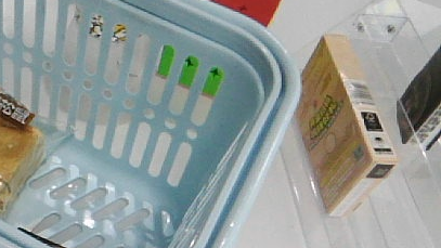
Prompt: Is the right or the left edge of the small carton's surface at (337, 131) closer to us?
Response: right

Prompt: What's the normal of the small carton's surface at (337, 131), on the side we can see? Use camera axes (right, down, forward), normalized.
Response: x=-0.94, y=-0.07, z=-0.34

